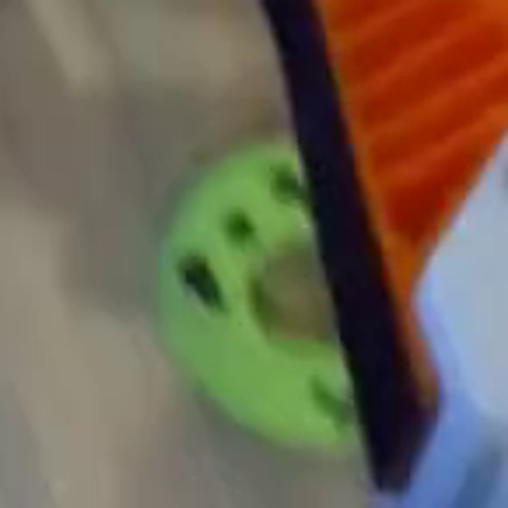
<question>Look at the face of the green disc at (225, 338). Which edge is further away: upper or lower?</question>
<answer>lower</answer>
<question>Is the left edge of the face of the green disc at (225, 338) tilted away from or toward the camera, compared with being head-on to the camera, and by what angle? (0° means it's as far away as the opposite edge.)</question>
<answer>away by 3 degrees</answer>
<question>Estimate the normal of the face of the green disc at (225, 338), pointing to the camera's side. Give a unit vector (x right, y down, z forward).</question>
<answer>x=-0.02, y=0.25, z=-0.97</answer>
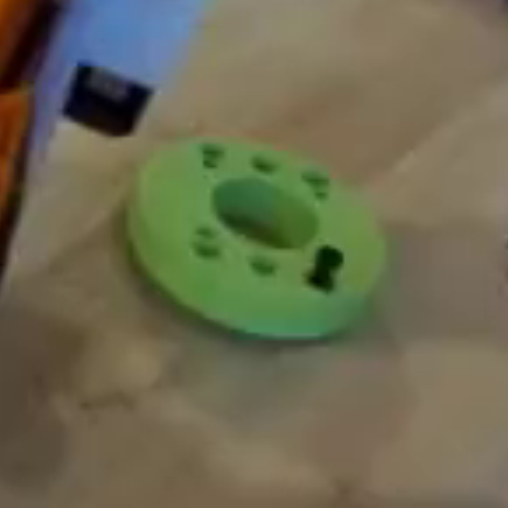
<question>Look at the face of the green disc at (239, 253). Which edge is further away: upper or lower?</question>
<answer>upper</answer>
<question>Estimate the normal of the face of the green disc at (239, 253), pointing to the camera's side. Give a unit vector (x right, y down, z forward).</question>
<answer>x=0.31, y=-0.73, z=-0.61</answer>
